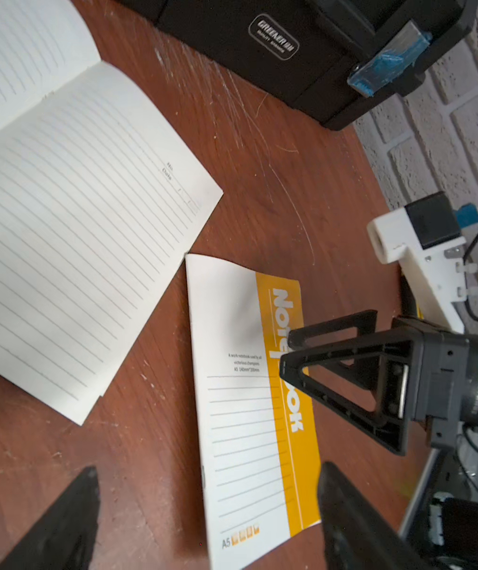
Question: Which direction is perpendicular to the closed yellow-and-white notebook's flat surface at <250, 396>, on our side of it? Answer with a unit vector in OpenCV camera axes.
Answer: x=0.65, y=-0.29, z=-0.70

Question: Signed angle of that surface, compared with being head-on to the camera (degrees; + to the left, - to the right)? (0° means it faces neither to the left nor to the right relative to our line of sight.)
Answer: -43

